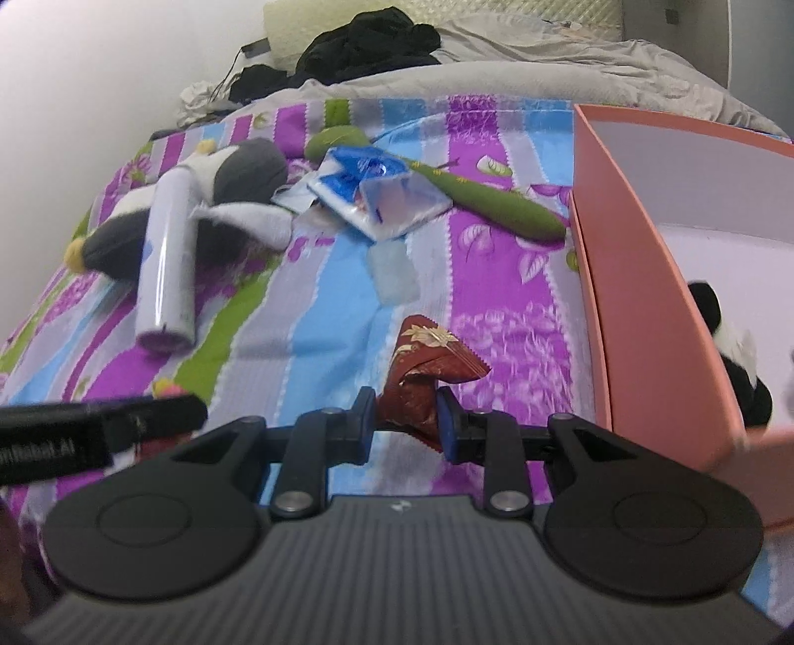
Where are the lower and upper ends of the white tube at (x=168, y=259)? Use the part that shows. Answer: (x=165, y=352) and (x=181, y=166)
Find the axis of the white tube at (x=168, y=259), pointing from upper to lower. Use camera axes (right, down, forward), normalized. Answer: x=0.25, y=0.90, z=-0.36
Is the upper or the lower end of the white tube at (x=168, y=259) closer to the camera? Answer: The lower end
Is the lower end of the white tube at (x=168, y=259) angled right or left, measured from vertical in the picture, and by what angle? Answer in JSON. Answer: {"direction": "left", "degrees": 5}
